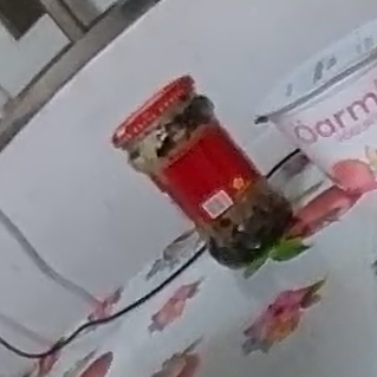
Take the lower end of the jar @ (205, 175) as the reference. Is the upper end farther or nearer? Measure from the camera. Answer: nearer
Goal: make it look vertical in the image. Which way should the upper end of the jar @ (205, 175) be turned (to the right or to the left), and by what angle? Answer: turn it right by 40°
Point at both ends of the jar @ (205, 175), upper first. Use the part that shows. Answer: (145, 101) and (266, 249)
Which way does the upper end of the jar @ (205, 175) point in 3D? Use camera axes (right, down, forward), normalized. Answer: (-0.64, -0.74, -0.20)
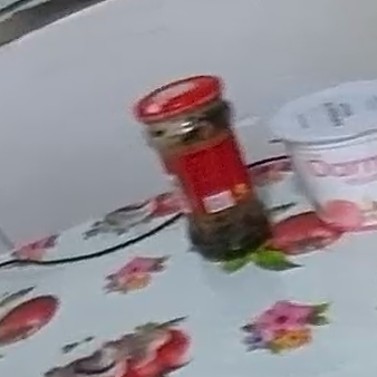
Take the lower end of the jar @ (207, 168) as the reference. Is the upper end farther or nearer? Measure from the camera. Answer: nearer
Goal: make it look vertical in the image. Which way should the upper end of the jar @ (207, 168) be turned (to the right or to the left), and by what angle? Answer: turn it right by 20°
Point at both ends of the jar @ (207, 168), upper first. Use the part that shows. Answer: (176, 80) and (238, 255)
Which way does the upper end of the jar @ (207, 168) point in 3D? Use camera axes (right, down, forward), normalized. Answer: (-0.32, -0.87, -0.38)
